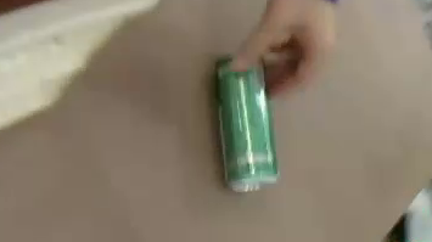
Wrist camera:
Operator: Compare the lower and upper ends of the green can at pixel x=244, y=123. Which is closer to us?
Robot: Lower
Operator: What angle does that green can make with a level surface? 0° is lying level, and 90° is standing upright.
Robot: 2°
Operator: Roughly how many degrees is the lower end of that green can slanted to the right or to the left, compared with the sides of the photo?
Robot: Right by 8°
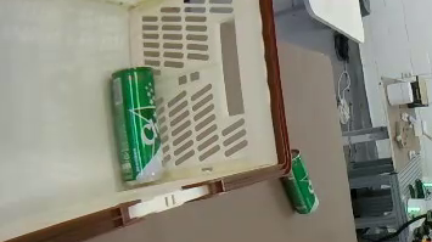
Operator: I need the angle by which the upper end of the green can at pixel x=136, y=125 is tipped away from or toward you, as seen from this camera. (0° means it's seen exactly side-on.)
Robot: Away by 5°
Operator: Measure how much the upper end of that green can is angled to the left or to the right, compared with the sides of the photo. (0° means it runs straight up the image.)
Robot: Left by 8°
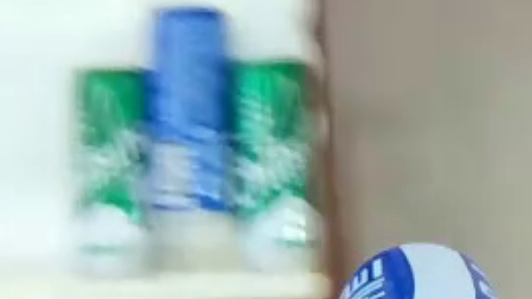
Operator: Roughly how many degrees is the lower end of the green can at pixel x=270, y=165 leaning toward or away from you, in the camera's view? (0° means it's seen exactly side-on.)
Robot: 0°
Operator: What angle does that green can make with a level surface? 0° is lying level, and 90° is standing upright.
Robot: 3°
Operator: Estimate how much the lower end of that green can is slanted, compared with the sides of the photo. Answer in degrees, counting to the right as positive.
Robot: 4
